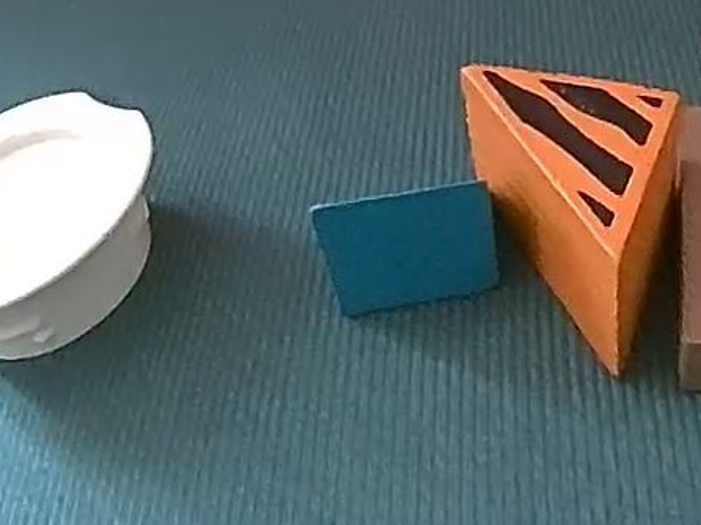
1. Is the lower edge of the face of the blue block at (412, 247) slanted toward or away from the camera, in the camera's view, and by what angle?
42 deg away
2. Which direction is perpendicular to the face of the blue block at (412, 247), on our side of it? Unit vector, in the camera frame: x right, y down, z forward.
[-0.03, 0.68, -0.73]
